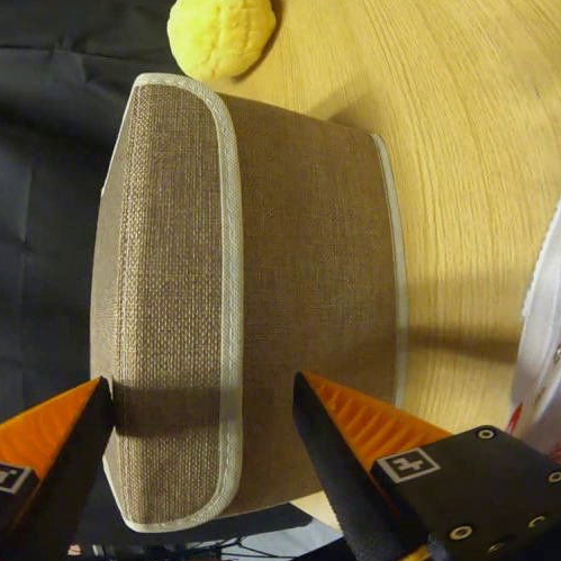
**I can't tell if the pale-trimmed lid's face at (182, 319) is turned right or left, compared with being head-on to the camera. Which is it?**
Right.

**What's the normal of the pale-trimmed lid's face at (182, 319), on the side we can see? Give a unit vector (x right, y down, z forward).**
[0.44, -0.08, -0.89]

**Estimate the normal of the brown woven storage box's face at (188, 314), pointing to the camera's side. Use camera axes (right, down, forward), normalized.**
[0.45, -0.08, -0.89]

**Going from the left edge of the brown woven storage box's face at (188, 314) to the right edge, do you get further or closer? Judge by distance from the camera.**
Further.

